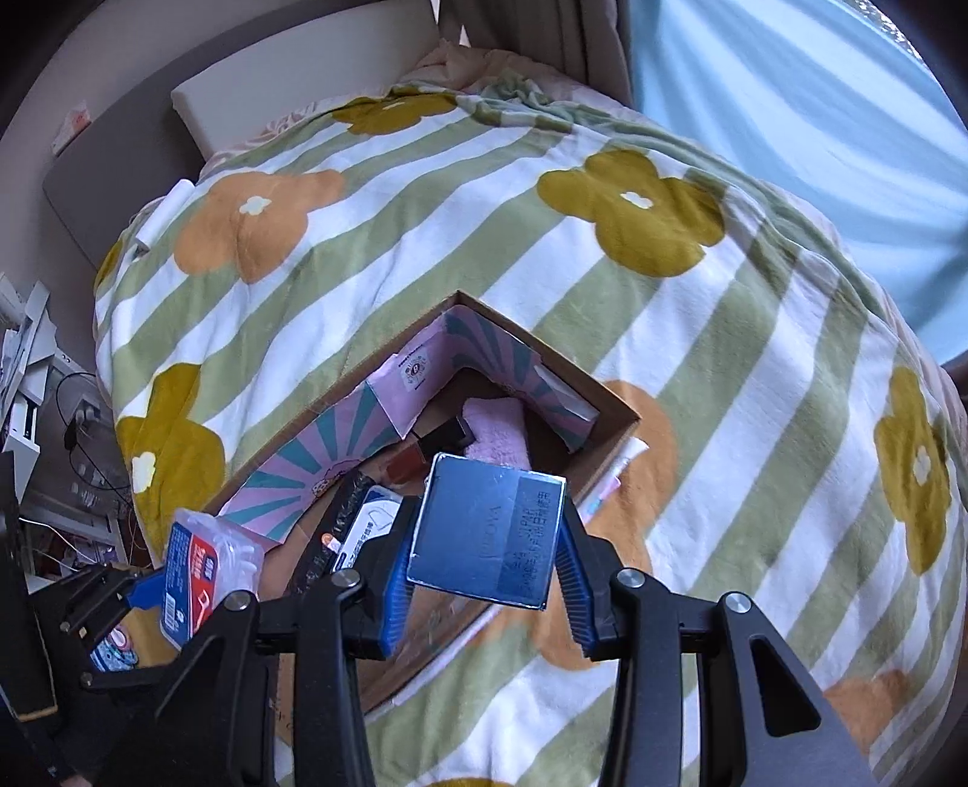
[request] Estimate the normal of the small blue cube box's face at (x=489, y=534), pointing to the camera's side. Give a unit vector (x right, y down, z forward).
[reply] x=-0.01, y=-0.49, z=-0.87
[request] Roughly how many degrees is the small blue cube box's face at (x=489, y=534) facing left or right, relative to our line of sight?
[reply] 0°
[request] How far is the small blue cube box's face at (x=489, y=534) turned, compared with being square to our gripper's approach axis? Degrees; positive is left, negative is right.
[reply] 1
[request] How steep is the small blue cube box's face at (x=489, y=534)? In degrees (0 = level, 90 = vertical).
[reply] 7°
